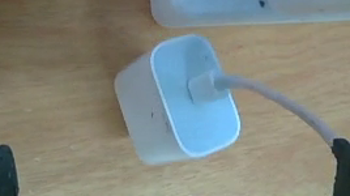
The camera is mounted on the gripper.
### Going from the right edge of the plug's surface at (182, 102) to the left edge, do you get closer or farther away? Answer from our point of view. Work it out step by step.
Normal (right, down, forward): x=0.40, y=-0.06, z=-0.92
Result: closer

